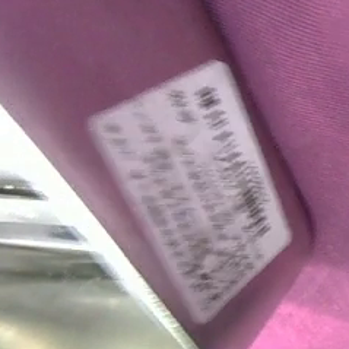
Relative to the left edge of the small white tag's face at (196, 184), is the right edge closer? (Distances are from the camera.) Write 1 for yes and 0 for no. 0
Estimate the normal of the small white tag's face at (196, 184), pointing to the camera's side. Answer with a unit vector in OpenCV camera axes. [0.71, -0.01, -0.71]
